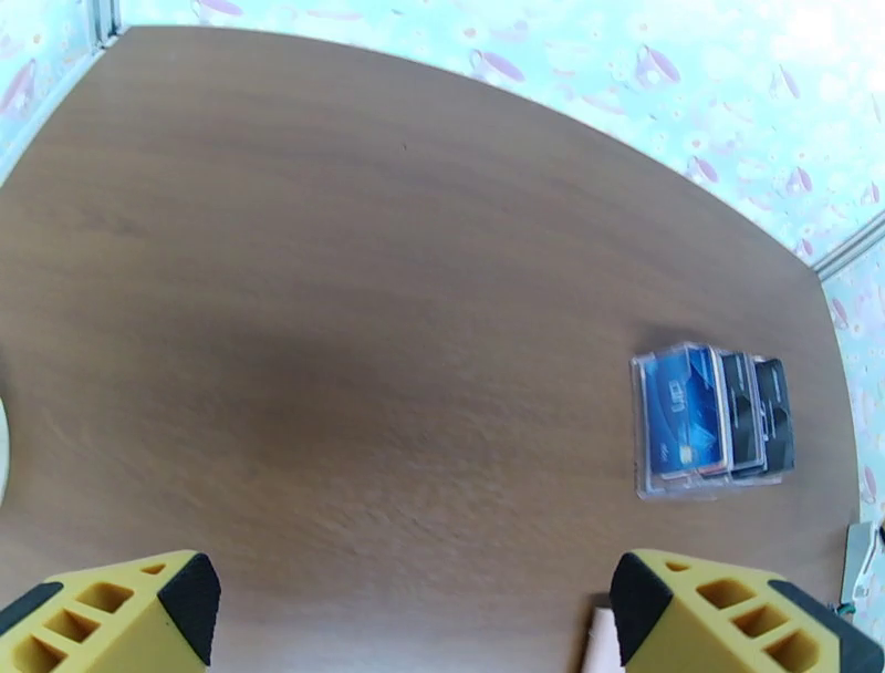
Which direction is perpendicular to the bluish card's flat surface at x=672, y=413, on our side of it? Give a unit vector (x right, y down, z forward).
x=-0.78, y=-0.28, z=-0.56
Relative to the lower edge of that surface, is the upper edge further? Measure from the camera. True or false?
True
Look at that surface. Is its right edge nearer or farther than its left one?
Nearer
